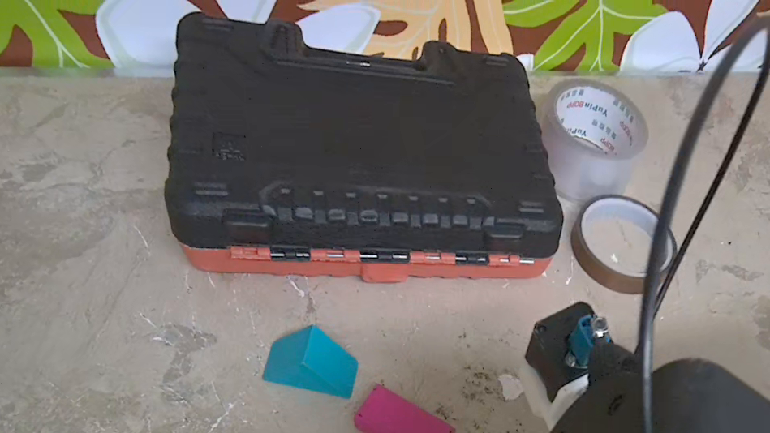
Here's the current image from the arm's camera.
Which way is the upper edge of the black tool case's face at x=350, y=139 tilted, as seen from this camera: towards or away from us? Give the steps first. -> Normal (right, down, forward): (0.05, -0.74, -0.67)
Result: away from us
